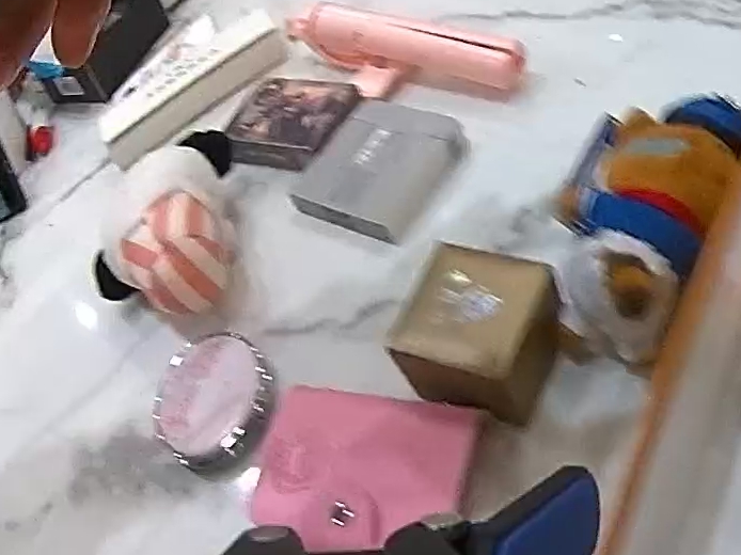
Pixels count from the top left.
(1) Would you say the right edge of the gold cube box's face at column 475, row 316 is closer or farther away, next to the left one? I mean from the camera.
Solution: Closer.
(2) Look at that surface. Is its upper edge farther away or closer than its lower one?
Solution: Farther away.
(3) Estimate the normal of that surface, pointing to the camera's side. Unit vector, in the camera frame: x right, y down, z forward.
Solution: (-0.36, -0.56, -0.74)
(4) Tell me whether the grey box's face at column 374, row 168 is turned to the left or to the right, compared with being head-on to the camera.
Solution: To the left.
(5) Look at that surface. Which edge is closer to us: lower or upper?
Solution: The lower edge.
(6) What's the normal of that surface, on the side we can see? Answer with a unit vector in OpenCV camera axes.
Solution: (-0.40, -0.57, -0.72)
